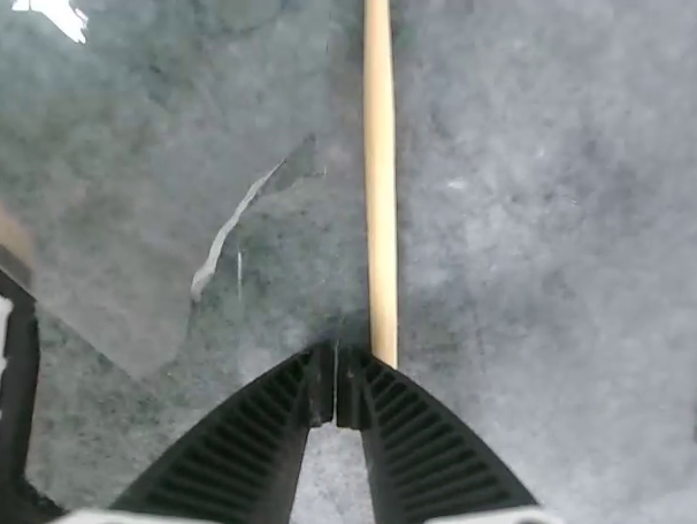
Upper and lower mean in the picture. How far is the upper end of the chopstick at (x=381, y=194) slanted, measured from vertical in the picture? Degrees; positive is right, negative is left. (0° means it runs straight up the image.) -2
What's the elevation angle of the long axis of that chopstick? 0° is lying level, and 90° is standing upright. 1°.
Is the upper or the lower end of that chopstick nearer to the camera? The upper end.
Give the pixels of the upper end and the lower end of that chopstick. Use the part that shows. (x=375, y=0) and (x=386, y=368)
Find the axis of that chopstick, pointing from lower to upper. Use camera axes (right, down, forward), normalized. [-0.05, -0.93, -0.37]
